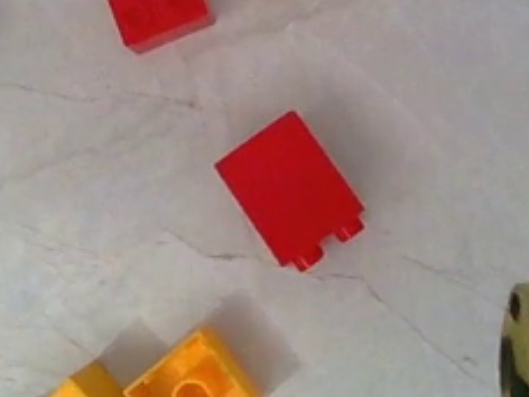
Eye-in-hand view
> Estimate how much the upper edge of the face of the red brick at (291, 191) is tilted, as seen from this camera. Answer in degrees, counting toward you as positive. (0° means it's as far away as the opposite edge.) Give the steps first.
Normal (right, down, forward): (-0.05, -0.01, -1.00)
Result: -1
